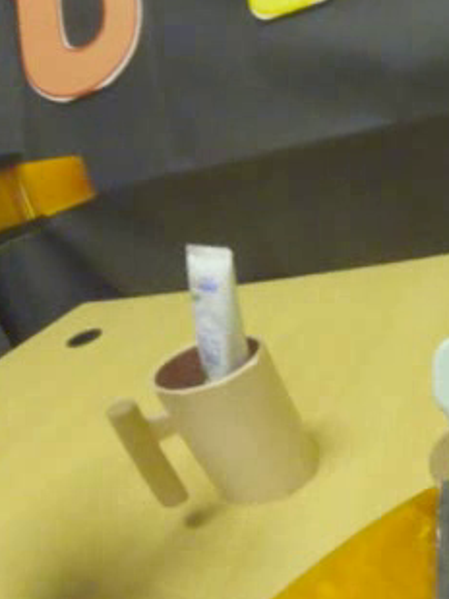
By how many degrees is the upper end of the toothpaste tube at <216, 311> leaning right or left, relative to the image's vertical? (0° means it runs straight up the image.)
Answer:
6 degrees left
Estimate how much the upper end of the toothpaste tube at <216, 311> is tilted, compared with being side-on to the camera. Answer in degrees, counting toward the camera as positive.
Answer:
16
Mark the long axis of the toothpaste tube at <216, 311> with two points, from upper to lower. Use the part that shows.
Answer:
<210, 243> and <224, 379>
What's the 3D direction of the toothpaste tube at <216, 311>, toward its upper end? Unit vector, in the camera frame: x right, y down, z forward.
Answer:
[-0.07, -0.97, -0.25]
